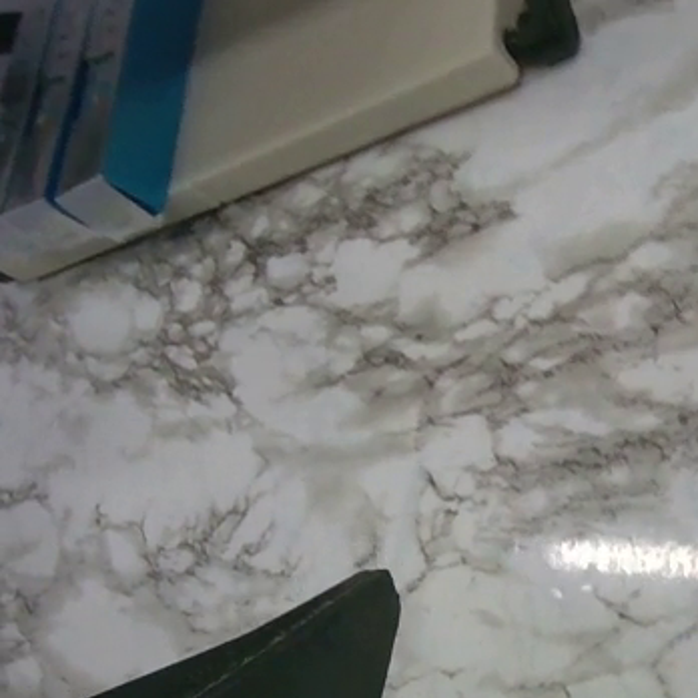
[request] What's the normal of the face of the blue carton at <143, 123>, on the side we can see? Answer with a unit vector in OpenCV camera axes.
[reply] [0.67, -0.24, -0.70]
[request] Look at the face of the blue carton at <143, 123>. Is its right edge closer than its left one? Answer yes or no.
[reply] no
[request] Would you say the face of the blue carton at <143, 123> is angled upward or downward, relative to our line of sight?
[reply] up
